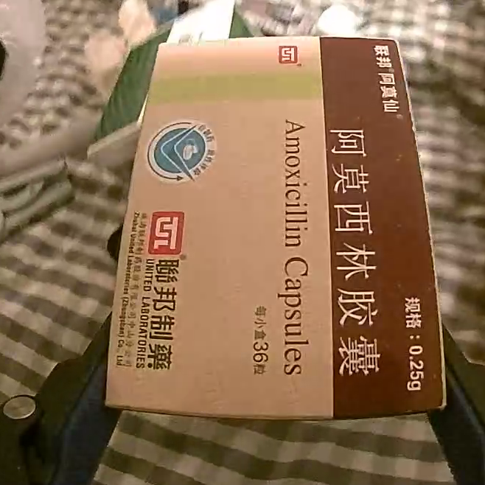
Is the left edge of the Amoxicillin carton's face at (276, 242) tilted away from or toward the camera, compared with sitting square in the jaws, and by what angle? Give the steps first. Normal (right, down, forward): x=-0.10, y=-0.34, z=-0.93
Line between the fingertips: x=1.00, y=0.01, z=-0.07
Result: 2 degrees away from the camera
